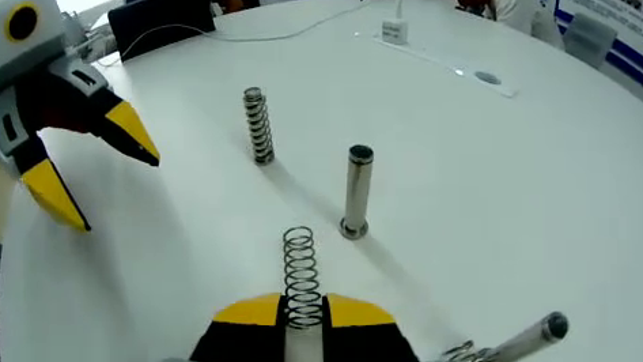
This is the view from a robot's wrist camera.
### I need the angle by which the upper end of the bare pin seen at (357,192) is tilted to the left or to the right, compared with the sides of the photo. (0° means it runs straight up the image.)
Right by 7°.

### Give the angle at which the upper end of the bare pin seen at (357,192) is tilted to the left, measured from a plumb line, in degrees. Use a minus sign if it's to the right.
0

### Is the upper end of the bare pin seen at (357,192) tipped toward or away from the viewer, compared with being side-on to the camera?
Toward.

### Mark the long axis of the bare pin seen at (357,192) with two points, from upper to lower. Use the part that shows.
(362,144) and (351,239)

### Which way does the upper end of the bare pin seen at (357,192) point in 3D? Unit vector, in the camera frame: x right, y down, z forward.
[-0.01, -0.71, -0.70]

